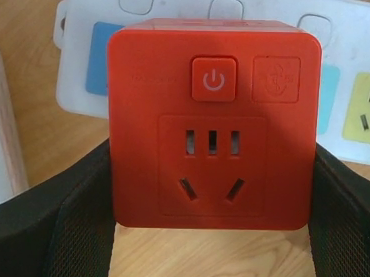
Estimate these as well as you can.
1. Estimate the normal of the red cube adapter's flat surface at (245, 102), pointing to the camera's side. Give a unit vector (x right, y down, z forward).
(-0.07, 0.31, -0.95)
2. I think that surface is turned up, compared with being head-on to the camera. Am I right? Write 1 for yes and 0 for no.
0
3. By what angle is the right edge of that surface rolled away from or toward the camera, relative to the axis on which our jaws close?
1 deg away from the camera
